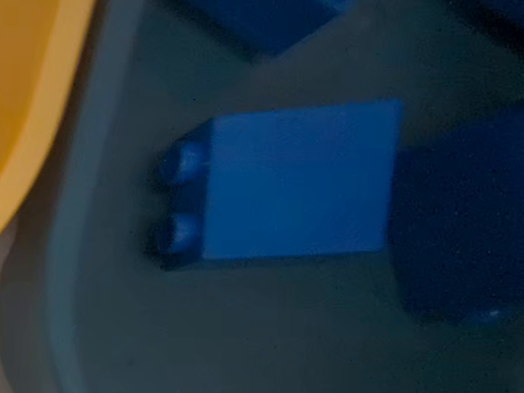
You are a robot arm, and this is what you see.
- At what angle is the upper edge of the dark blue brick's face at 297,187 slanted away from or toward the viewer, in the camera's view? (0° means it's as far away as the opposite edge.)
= 14 deg away.
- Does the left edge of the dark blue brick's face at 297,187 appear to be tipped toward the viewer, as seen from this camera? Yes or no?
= Yes.
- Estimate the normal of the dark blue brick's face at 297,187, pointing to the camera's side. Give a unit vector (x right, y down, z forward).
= x=0.55, y=-0.20, z=-0.81
